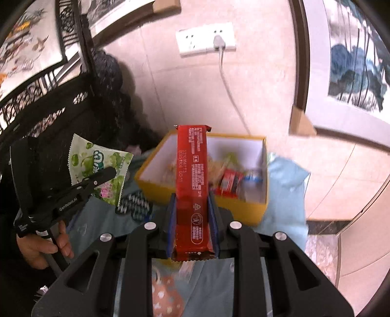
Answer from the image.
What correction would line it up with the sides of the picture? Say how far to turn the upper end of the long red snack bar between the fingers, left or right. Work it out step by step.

Ends: upper x=191, y=125; lower x=192, y=260
Result: 0°

